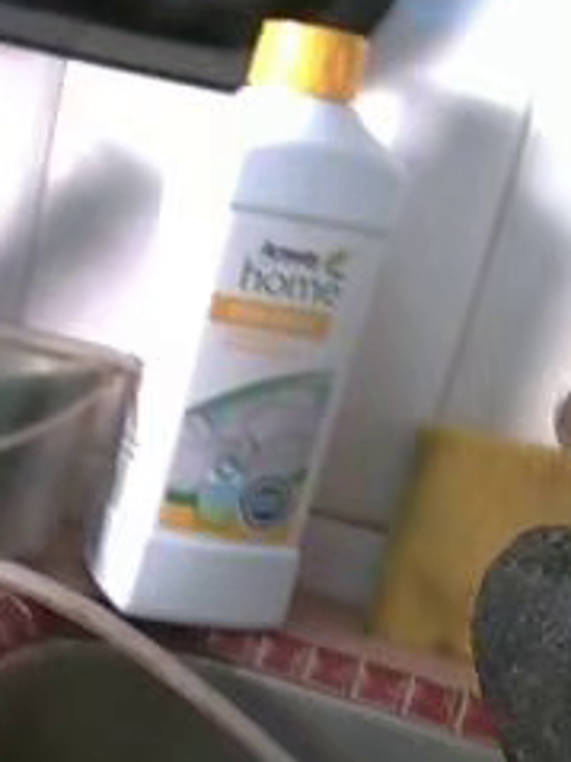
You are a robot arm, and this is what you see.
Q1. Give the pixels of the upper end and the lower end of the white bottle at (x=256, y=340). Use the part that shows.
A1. (x=325, y=28) and (x=190, y=629)

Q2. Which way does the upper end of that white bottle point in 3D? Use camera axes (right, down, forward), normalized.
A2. (0.21, -0.97, -0.12)

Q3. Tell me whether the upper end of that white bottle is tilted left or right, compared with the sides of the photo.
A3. right

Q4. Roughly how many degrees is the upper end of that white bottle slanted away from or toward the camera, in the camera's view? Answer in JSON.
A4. {"direction": "toward", "degrees": 6}

